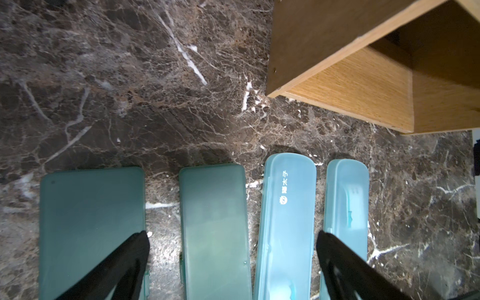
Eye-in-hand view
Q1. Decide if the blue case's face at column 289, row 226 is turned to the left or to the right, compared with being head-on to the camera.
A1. Right

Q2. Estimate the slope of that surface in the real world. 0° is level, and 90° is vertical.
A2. 0°

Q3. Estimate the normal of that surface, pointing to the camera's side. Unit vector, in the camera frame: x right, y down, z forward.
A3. (0.37, -0.06, -0.93)

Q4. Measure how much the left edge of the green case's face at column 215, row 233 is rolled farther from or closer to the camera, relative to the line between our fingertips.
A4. 19° closer

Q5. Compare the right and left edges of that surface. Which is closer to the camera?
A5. Left

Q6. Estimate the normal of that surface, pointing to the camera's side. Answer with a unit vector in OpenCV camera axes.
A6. (0.35, -0.06, -0.93)

